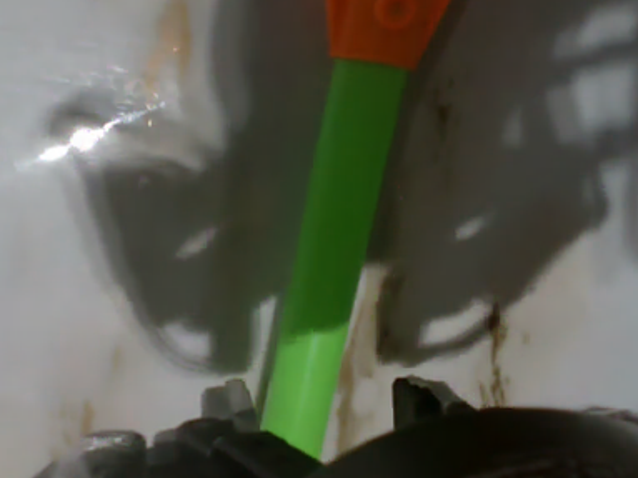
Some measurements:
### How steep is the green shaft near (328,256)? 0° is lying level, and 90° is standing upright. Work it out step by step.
Ends: upper (368,62); lower (289,449)
Axis, lower to upper (right, down, forward): (0.18, -0.95, -0.26)
Up: (0.21, 0.31, -0.93)
Result: 1°

